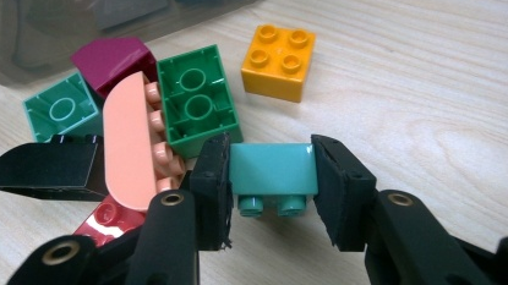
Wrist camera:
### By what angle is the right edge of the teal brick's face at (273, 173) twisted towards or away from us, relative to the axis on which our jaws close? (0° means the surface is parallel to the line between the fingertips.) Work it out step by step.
Normal (right, down, forward): (0.06, -0.34, -0.94)
Line between the fingertips: (1.00, 0.00, 0.03)
Result: Away by 2°

